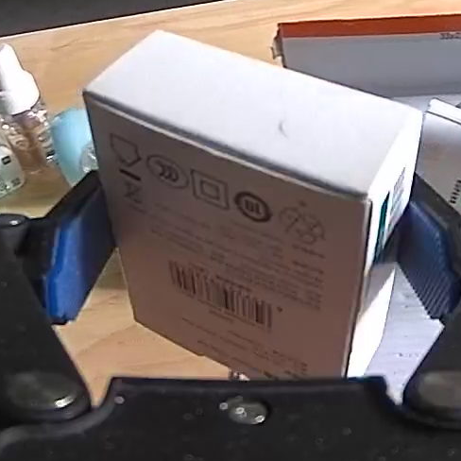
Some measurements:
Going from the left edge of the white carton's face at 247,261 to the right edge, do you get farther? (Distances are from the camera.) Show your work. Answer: Normal (right, down, forward): [-0.51, 0.64, -0.57]
Result: No
